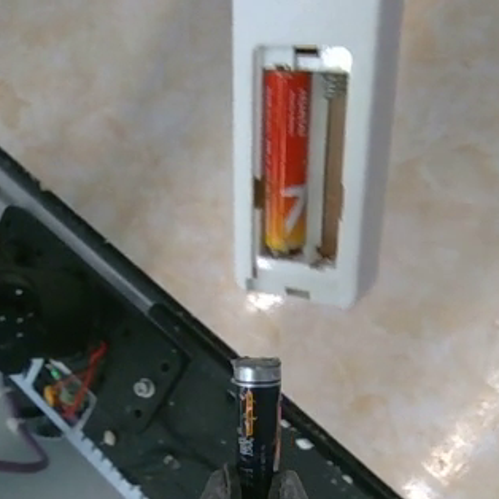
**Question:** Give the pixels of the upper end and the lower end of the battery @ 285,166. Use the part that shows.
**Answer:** 286,70 and 284,255

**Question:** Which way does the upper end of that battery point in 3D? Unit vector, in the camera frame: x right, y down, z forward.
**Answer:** x=-0.01, y=-0.95, z=-0.31

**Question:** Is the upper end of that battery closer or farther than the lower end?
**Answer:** Closer

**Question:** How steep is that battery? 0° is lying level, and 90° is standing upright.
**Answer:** 21 degrees

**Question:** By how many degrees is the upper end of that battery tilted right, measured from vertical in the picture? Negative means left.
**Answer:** 1

